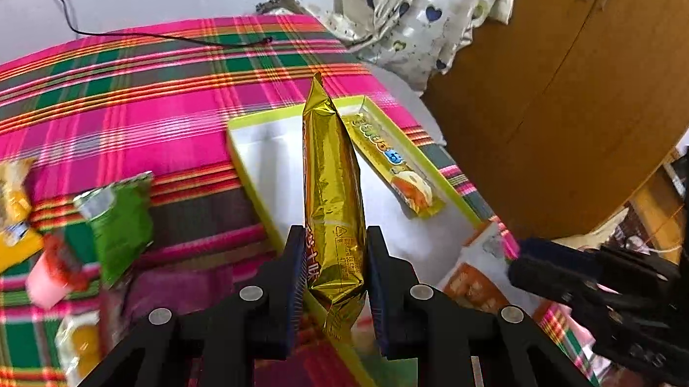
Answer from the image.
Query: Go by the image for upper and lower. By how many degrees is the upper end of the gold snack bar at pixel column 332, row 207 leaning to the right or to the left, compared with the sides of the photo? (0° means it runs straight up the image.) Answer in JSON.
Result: {"direction": "left", "degrees": 6}
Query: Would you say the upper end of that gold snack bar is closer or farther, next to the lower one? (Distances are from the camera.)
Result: farther
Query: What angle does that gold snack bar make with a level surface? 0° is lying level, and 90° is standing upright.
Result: 3°
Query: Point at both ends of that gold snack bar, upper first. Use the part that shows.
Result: column 319, row 73 and column 346, row 340
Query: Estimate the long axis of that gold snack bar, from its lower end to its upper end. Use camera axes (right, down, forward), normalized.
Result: x=-0.11, y=-0.84, z=0.52
